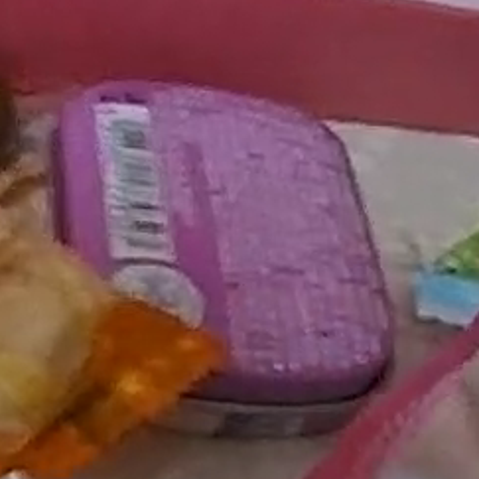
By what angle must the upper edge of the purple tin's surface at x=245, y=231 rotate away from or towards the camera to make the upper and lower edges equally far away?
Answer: turn it towards the camera by 44°
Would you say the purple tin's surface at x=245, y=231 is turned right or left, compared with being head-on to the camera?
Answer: right
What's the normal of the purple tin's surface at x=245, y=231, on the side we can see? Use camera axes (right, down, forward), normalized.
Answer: (0.30, -0.66, -0.69)
